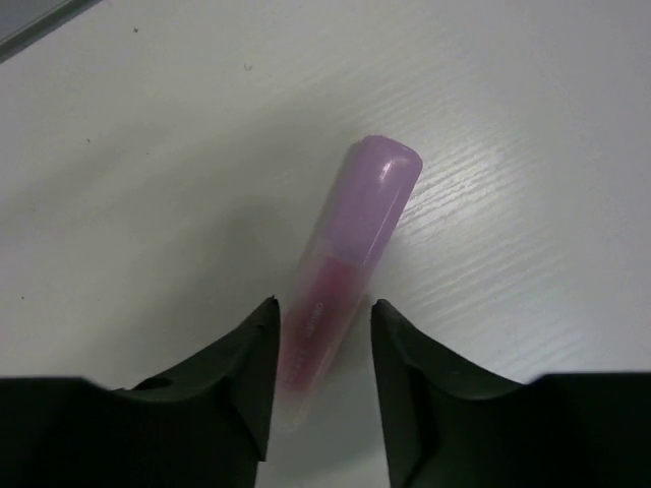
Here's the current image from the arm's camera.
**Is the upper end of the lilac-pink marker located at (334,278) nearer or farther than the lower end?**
nearer

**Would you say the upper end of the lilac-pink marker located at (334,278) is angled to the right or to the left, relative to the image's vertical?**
right

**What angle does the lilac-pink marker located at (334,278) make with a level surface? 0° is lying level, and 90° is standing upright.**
1 degree

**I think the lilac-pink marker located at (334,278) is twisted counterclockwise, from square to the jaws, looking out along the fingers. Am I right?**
no

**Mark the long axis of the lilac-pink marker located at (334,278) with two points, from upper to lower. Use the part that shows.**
(389,138) and (276,424)

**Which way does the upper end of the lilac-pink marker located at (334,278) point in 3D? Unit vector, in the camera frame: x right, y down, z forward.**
[0.36, -0.93, -0.12]

